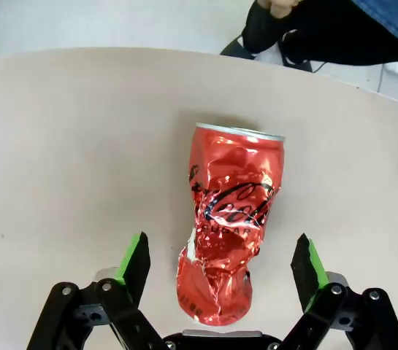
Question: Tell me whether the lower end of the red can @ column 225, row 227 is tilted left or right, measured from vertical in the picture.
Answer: Left

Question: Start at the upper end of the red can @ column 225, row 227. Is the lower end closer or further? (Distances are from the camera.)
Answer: Further

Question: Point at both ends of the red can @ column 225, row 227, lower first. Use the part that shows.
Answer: column 207, row 324 and column 241, row 128

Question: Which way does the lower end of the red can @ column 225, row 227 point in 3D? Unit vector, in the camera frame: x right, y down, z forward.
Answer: (-0.12, 0.96, 0.27)

